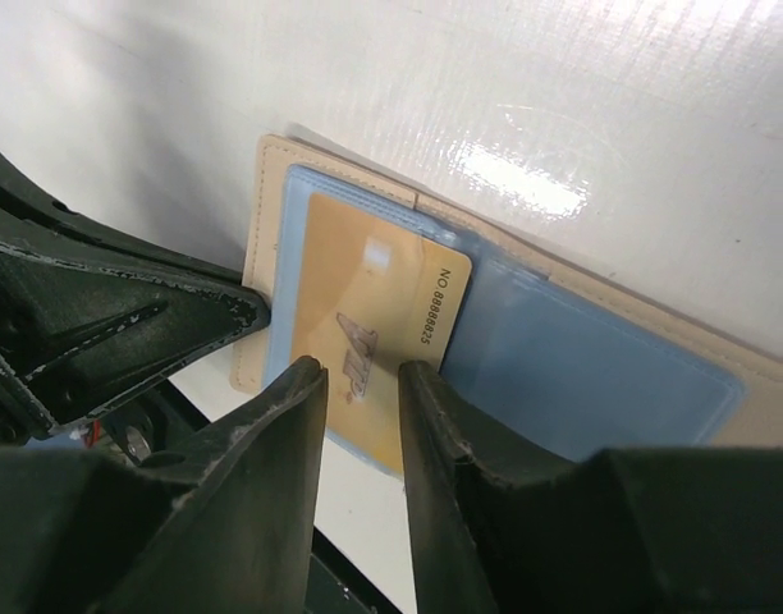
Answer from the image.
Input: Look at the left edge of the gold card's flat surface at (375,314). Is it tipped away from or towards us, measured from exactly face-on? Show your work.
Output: Normal (right, down, forward): [-0.51, 0.36, -0.78]
Result: Away.
